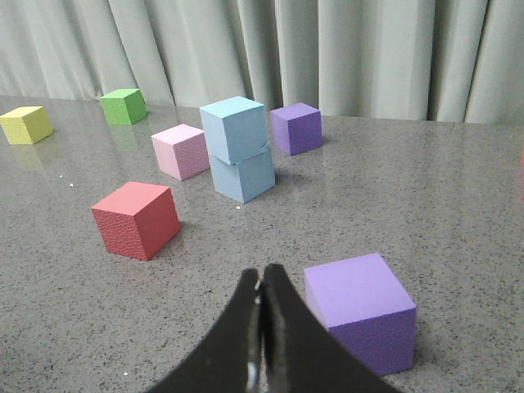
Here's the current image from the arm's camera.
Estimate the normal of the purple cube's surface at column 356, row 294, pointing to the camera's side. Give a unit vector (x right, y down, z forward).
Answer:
x=-0.12, y=-0.85, z=-0.50
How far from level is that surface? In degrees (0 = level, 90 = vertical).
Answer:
0°.
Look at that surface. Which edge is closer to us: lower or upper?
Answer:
The lower edge.
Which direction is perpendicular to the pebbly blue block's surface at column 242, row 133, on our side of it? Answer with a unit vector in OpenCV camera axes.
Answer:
x=0.57, y=0.36, z=-0.73
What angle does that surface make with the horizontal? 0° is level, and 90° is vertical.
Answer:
90°.
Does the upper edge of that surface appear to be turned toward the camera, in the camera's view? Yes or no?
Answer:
Yes.
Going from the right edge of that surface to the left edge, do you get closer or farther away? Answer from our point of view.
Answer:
Closer.
